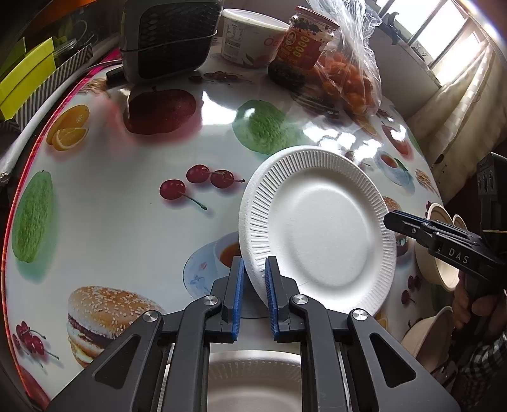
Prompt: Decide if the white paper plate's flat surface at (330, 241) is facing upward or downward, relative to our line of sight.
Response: upward

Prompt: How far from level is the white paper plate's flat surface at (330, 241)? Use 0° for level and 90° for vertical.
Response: 1°

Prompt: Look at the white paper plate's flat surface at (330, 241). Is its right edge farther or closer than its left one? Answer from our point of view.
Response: farther

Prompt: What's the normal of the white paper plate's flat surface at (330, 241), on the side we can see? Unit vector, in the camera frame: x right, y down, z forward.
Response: [0.28, -0.38, -0.88]

